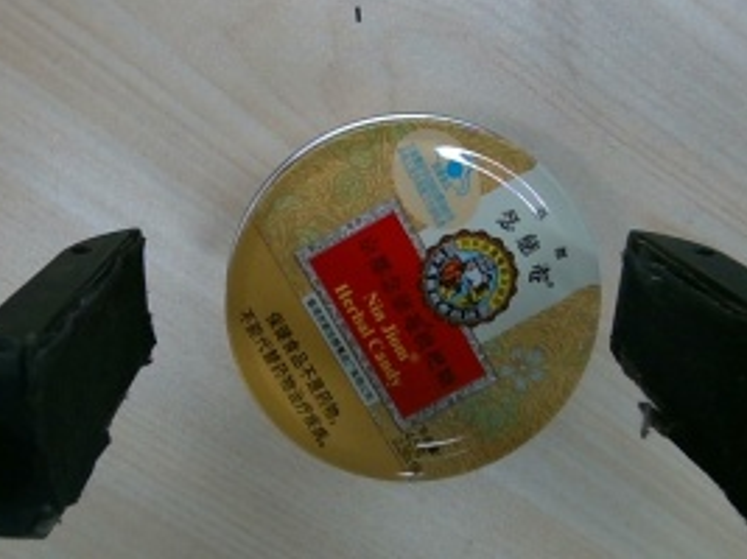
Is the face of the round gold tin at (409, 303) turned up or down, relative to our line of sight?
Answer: down
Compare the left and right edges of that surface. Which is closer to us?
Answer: left
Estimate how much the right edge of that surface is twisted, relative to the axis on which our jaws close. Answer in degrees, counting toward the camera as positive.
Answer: 0
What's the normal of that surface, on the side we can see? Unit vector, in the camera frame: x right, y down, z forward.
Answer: (0.08, 0.23, -0.97)
